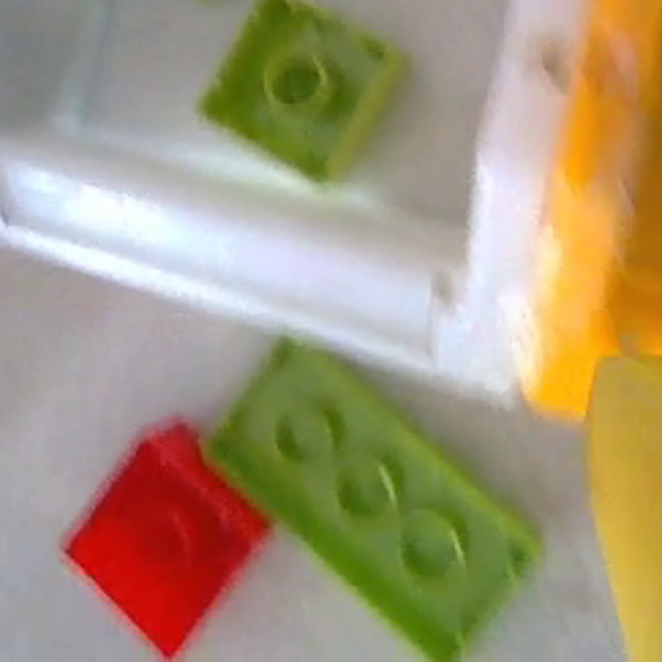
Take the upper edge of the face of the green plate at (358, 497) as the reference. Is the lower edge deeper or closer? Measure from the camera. Deeper.
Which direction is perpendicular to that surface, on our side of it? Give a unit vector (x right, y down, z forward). [-0.23, 0.08, -0.97]
